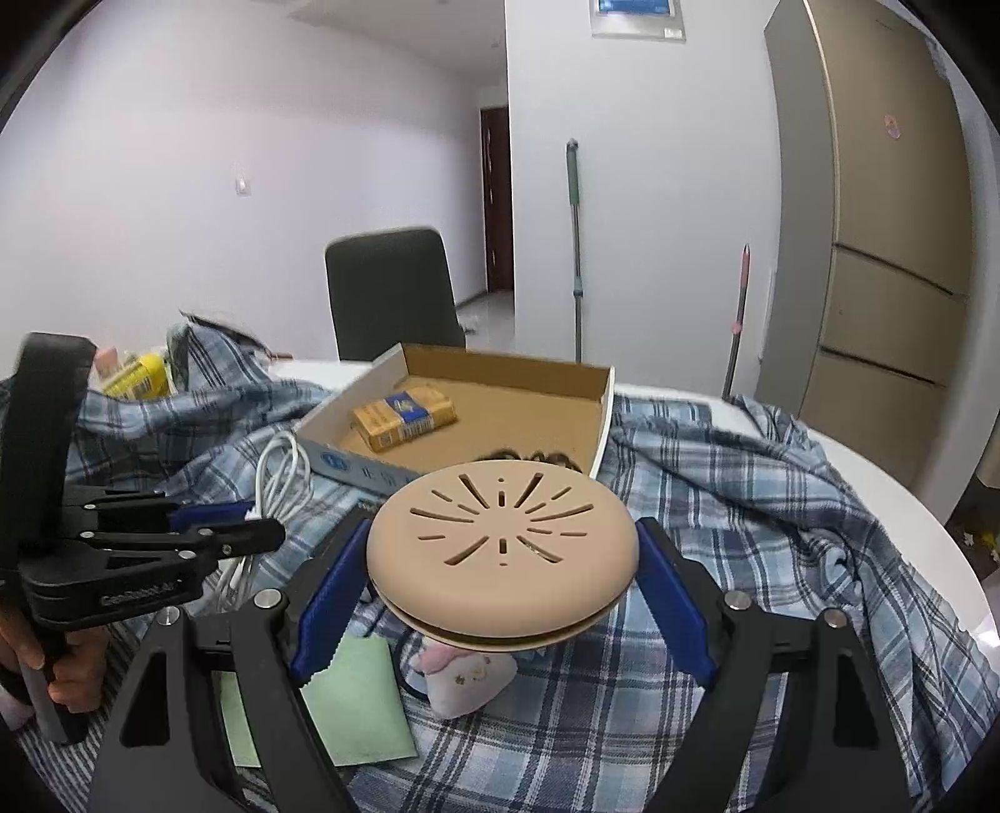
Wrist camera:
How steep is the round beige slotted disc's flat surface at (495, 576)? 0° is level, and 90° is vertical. 10 degrees
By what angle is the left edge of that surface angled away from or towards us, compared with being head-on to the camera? 3 degrees away from us
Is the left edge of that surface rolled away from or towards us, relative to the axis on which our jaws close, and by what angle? 2 degrees away from us
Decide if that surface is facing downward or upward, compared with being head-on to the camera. upward
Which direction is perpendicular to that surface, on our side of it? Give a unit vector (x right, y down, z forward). x=-0.03, y=-0.95, z=-0.31
